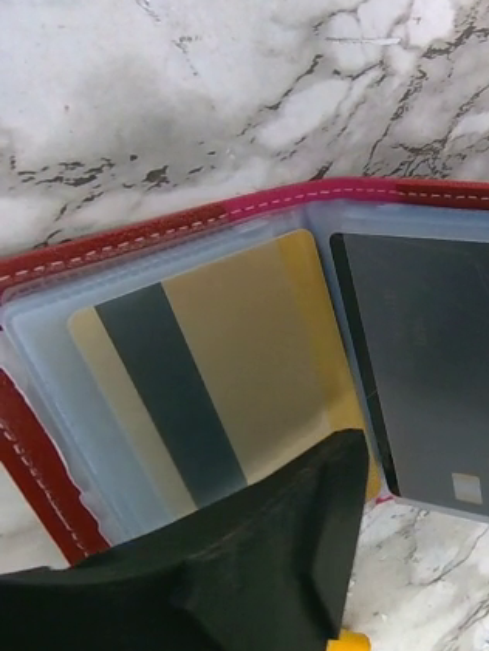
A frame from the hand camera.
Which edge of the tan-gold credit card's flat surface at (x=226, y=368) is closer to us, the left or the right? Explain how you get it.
Normal (right, down, forward): x=0.44, y=0.24, z=-0.87
Result: Left.

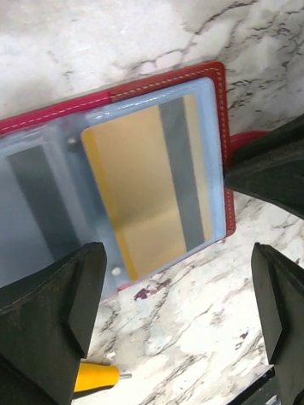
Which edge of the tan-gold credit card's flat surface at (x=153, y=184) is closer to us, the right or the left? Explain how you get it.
Normal (right, down, forward): x=0.44, y=0.35, z=-0.83
Result: Left.

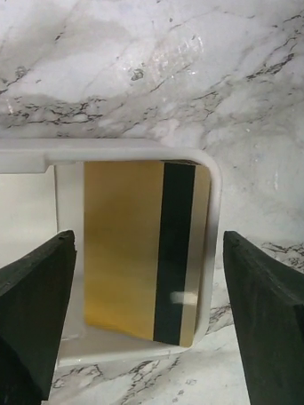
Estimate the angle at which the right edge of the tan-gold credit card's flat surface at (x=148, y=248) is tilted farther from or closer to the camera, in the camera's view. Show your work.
Normal (right, down, forward): x=-0.09, y=0.32, z=-0.94
Result: 6 degrees closer.

